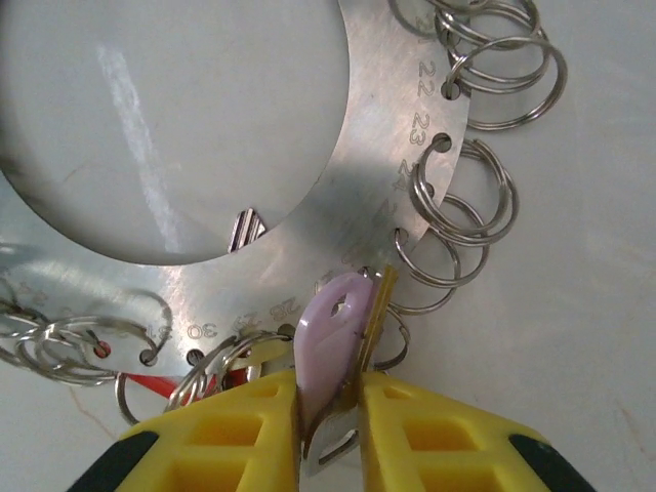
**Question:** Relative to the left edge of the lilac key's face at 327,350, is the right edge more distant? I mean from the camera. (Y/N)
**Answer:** Y

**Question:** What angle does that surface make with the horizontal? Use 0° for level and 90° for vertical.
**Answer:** 38 deg.

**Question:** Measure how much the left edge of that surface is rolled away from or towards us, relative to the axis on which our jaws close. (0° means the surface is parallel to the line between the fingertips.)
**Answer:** Towards by 36 deg.

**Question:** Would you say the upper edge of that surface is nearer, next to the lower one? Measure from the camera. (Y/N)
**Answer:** Y

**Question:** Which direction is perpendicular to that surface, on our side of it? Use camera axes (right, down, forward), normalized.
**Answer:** (0.58, 0.19, -0.79)

